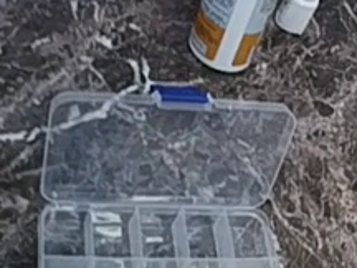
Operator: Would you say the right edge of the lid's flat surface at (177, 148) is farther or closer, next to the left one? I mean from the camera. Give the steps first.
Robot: Normal (right, down, forward): (0.14, 0.75, -0.65)
Result: farther
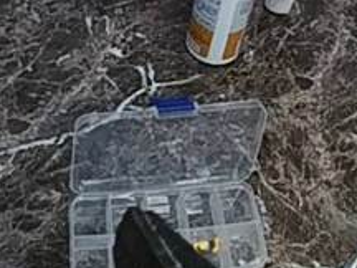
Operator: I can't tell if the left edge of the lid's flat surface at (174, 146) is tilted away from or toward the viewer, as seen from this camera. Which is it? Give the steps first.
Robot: Normal (right, down, forward): (0.11, 0.82, -0.56)
Result: toward
